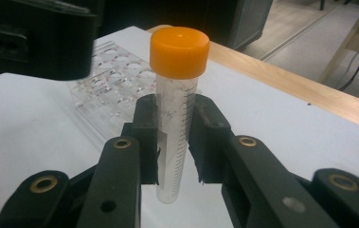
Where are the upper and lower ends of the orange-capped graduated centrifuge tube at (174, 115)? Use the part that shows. (180, 27) and (168, 203)
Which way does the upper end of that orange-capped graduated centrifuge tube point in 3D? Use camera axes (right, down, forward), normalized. [0.07, -0.74, -0.67]
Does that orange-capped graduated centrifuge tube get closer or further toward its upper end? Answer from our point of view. closer
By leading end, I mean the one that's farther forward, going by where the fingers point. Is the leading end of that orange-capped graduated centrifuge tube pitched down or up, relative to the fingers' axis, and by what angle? down by 66 deg
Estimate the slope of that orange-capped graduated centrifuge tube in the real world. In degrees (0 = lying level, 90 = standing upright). 87 deg
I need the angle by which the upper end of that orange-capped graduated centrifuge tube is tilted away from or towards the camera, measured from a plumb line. away from the camera by 3 deg
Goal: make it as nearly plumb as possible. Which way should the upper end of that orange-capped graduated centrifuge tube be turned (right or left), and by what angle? 0 deg
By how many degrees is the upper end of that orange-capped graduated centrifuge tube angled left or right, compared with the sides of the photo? right by 4 deg
